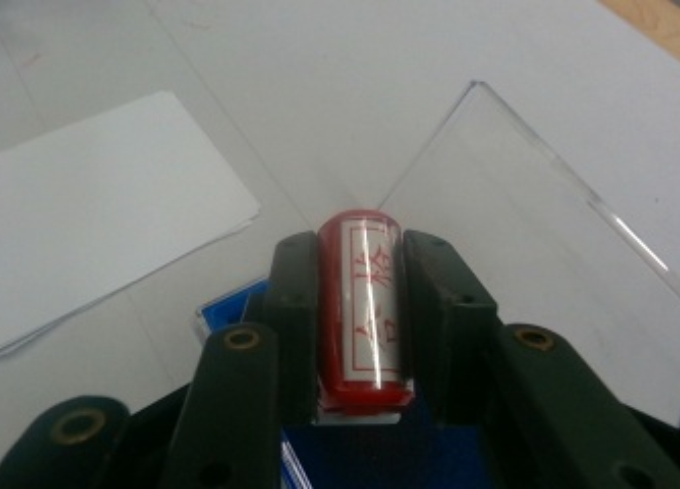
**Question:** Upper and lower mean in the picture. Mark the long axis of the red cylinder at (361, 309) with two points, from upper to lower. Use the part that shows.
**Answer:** (357, 210) and (365, 414)

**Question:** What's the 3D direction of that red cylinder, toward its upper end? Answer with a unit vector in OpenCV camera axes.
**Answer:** [-0.02, -0.92, 0.40]

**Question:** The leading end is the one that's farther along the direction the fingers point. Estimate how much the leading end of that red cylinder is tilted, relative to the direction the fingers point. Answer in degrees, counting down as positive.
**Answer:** -49

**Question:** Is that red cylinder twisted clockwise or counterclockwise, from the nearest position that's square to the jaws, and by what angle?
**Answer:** 0 degrees

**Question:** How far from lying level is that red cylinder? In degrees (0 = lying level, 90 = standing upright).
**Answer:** 5 degrees

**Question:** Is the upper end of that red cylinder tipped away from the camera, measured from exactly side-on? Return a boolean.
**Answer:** true

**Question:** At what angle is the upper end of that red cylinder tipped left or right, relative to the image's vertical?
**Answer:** left by 2 degrees

